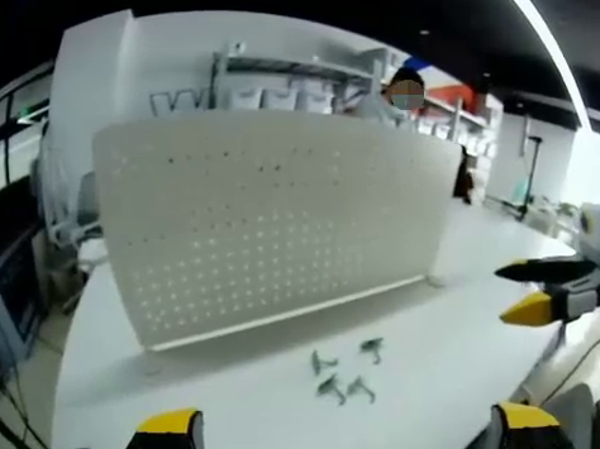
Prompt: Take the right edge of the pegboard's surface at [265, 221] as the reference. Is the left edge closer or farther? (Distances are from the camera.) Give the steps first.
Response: Normal (right, down, forward): (0.41, 0.31, -0.86)
Result: Closer

